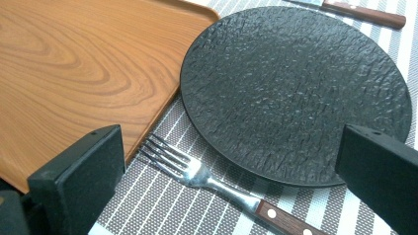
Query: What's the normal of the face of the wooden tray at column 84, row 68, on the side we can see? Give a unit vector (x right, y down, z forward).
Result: x=-0.02, y=-0.48, z=-0.88
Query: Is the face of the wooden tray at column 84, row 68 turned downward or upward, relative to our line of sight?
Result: Up
